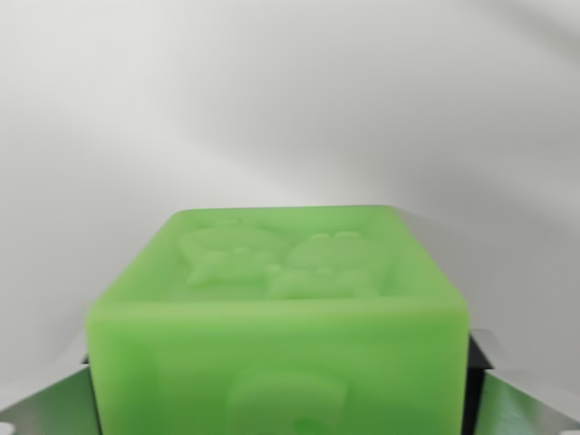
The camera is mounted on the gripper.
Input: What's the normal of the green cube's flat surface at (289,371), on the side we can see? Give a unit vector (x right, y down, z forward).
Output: x=0.03, y=0.28, z=-0.96
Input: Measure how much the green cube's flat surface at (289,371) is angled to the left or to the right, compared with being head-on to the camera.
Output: 2 deg right
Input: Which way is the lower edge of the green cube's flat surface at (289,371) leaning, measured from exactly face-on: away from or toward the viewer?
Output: Away
